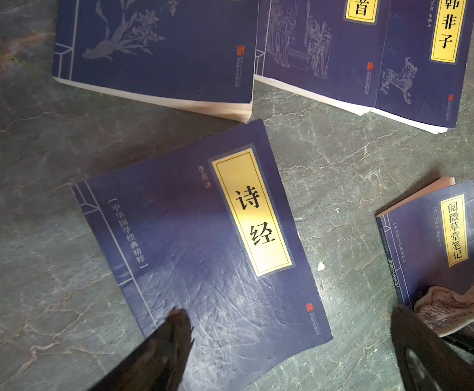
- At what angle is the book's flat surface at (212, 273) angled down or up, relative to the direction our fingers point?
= 22 deg up
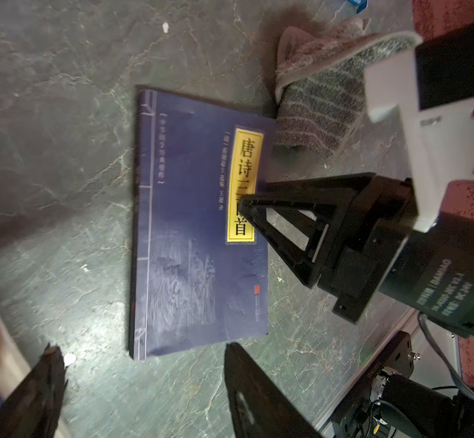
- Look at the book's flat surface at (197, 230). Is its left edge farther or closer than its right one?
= closer
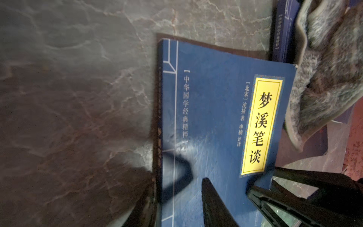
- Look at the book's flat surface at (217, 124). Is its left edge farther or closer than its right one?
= closer
